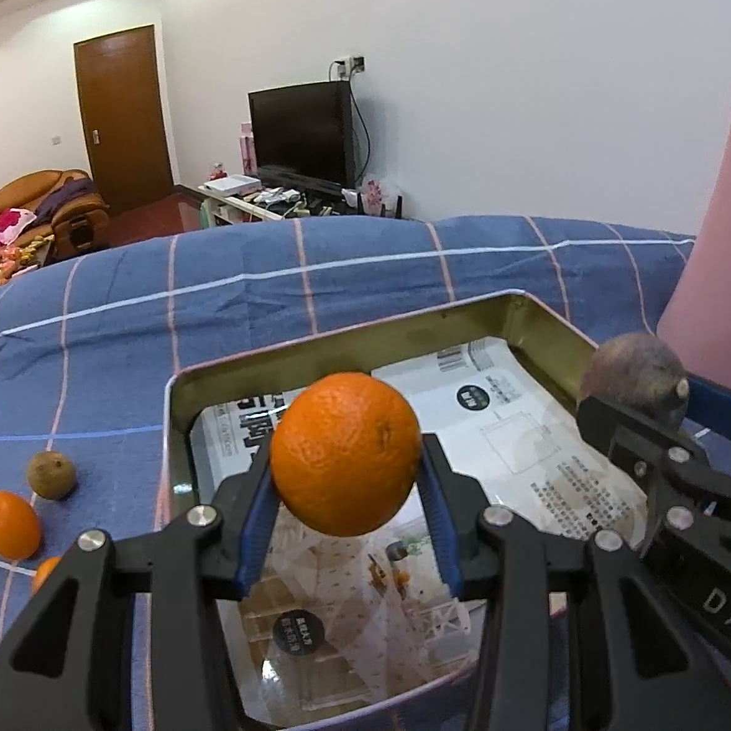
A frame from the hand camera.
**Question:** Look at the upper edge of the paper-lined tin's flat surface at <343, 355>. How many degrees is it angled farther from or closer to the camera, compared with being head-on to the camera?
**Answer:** Closer to the camera by 44 degrees

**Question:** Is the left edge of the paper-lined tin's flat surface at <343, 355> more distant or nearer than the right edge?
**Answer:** Nearer

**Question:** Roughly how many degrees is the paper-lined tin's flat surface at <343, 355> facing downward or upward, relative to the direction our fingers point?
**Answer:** Downward by 27 degrees

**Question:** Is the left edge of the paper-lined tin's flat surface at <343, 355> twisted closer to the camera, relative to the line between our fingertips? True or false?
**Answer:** True

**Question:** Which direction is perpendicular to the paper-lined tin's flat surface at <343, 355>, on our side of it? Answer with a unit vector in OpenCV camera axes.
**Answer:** (0.37, 0.67, -0.64)

